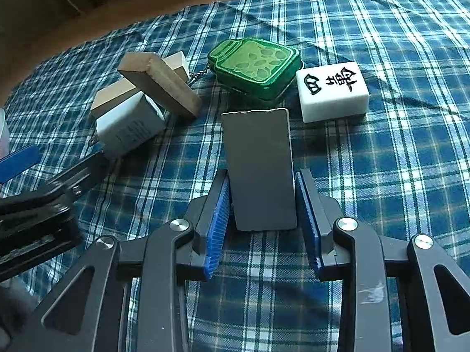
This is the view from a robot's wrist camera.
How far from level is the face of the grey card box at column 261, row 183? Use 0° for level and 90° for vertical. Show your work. Normal (right, down, forward): [-0.18, 0.33, -0.93]
Up: [-0.30, -0.40, -0.87]
Result: 43°.
